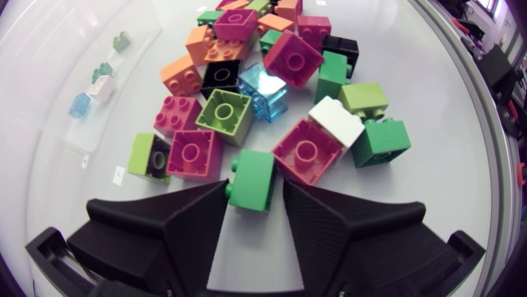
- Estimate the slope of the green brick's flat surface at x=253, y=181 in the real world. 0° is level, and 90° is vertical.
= 1 degree.
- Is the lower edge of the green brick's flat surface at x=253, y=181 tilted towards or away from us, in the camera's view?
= Towards.
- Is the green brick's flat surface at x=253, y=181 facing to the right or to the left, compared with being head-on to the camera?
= Left.
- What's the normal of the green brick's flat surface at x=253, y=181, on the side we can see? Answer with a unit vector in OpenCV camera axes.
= x=-0.11, y=-0.34, z=-0.93
